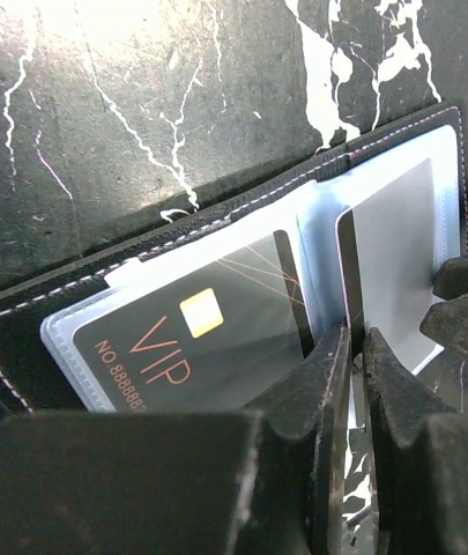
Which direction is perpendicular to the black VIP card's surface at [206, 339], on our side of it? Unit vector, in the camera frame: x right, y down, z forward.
(0.49, 0.26, -0.83)
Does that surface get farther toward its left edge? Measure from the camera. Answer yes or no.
No
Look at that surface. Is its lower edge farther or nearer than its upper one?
Farther
